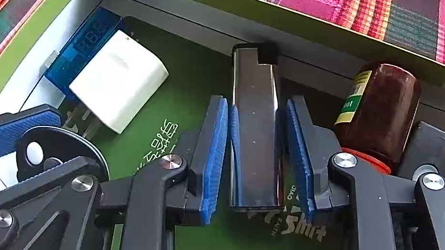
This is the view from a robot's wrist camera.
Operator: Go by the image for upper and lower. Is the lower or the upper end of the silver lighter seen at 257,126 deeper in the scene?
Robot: upper
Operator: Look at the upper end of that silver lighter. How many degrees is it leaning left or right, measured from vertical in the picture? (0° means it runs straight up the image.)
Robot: 1 degree left
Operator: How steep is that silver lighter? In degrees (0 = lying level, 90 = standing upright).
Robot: 3 degrees
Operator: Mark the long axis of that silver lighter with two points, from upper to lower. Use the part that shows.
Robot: 256,42 and 257,210
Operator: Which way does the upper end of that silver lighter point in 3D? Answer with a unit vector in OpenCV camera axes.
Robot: [0.04, -0.97, 0.25]
